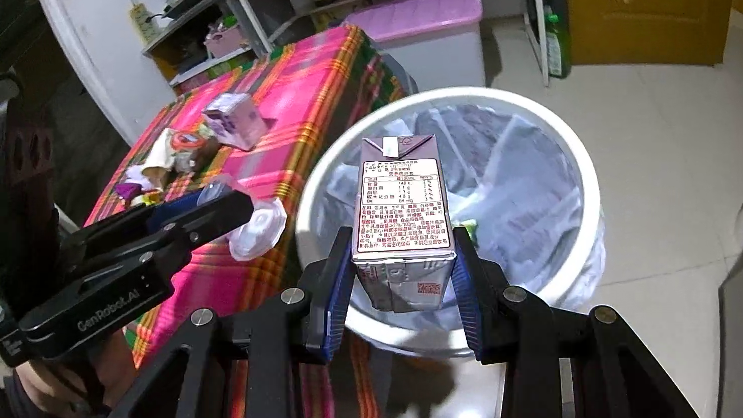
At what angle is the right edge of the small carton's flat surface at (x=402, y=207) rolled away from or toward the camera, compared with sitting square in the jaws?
toward by 3 degrees

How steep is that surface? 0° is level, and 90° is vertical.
14 degrees

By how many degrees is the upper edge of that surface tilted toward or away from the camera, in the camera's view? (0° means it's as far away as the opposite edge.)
away by 35 degrees

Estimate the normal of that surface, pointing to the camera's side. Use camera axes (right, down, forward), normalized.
(-0.12, -0.57, -0.81)

